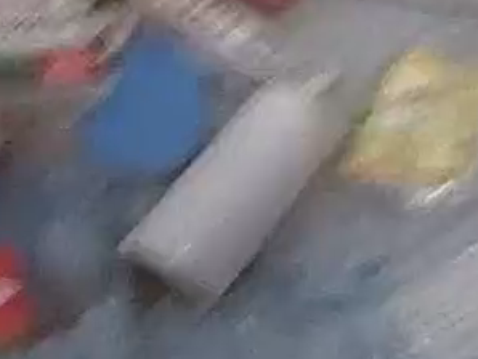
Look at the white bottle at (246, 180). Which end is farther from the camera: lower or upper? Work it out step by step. Ends: upper (336, 72); lower (152, 284)
Axis, lower to upper (right, down, forward): (0.58, -0.72, 0.37)
Result: the upper end
